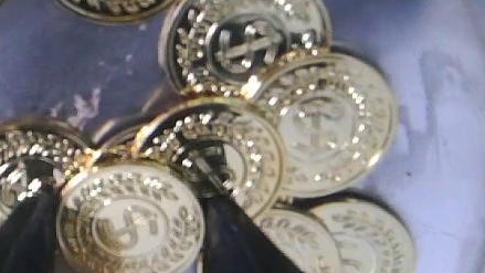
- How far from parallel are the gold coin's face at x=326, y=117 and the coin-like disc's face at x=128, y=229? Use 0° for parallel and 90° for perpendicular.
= 6°
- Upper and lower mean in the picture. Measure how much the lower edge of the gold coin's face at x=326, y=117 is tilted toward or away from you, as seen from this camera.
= 24° away from me
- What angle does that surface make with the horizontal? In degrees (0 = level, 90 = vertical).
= 3°
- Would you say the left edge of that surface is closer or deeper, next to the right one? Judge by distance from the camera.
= Closer
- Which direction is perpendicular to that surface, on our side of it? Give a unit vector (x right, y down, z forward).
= x=0.22, y=0.42, z=-0.88
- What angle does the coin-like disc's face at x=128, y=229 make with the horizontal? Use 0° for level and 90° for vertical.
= 7°
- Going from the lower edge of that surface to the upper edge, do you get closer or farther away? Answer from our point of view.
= Closer
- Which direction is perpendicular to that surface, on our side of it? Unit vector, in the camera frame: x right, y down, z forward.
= x=0.18, y=0.34, z=-0.93
